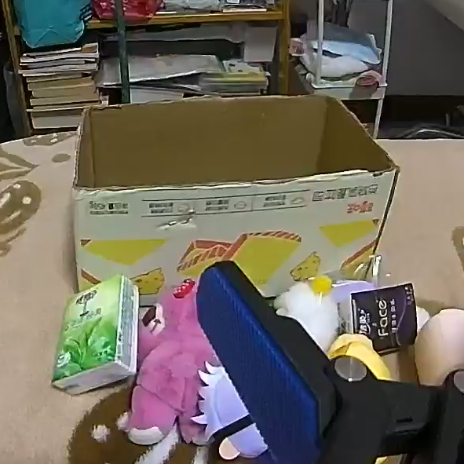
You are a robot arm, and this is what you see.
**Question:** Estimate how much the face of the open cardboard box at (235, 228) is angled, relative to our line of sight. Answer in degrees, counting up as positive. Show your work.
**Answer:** Normal (right, down, forward): [0.23, 0.62, -0.75]
Result: -39

